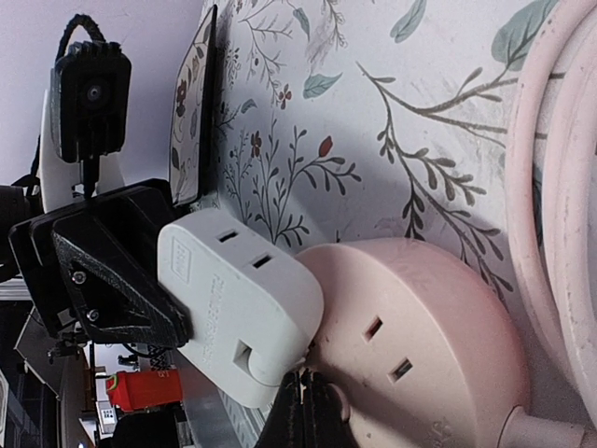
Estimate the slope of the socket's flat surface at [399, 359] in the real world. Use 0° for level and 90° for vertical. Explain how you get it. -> Normal (right, down, forward): [-0.82, 0.04, -0.58]
Up: [-0.86, 0.01, -0.51]
Result: 5 deg
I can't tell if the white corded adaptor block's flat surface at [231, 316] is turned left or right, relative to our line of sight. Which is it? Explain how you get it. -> Normal (right, down, forward): [-0.52, 0.28, -0.81]
Result: Left
